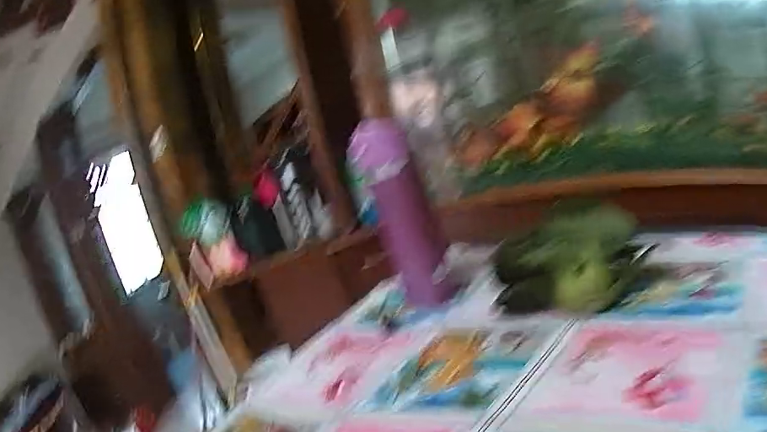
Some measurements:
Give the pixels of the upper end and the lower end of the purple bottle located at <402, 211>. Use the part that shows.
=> <370, 117> and <436, 305>
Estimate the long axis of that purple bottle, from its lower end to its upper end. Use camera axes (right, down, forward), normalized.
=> (-0.36, -0.93, -0.11)
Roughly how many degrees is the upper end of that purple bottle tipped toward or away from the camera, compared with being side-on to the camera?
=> Toward by 7°
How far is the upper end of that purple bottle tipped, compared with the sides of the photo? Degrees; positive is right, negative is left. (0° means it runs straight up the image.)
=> -19
